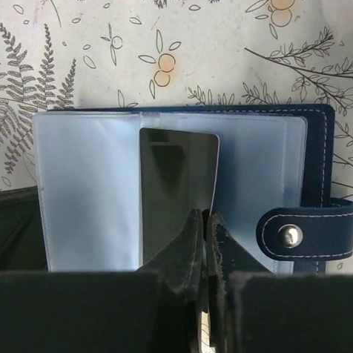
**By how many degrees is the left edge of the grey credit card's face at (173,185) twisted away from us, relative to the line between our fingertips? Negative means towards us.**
30

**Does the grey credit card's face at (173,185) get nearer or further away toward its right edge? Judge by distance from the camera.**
Nearer.

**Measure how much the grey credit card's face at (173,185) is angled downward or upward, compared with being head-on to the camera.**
13° downward.

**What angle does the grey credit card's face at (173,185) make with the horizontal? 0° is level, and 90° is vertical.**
10°.

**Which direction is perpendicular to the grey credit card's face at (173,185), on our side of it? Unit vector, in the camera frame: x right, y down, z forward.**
x=-0.59, y=0.16, z=-0.79

